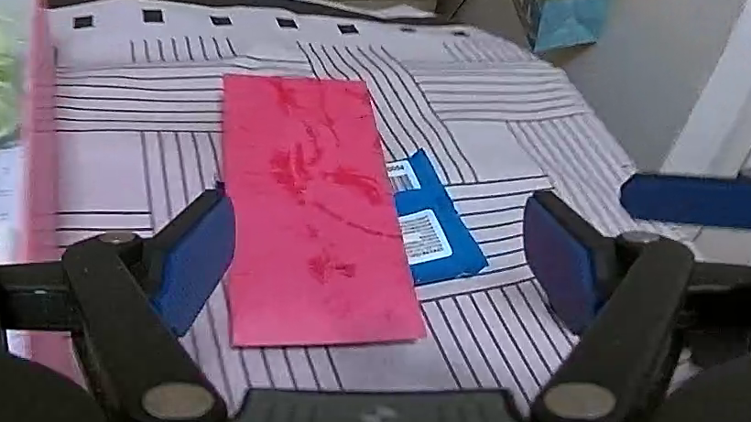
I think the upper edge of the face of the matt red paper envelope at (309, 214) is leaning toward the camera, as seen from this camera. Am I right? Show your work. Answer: Normal (right, down, forward): (0.22, -0.63, -0.75)
Result: no
